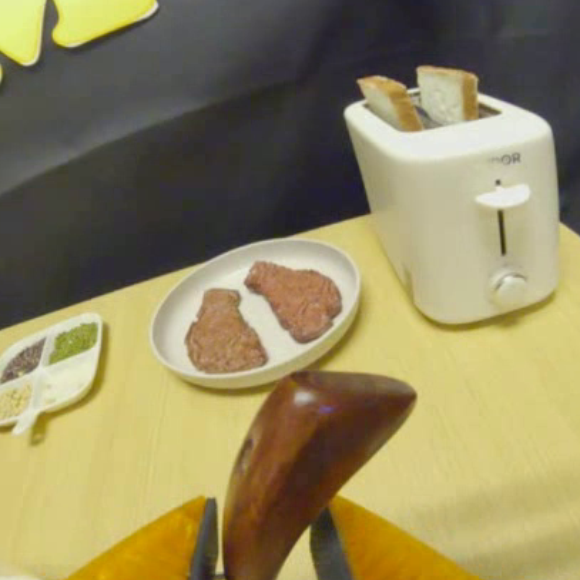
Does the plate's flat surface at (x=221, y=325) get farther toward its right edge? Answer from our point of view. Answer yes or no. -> No
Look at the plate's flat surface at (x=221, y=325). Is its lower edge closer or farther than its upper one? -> Closer
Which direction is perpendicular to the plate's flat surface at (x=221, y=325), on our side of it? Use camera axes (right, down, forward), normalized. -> (-0.31, -0.74, -0.60)
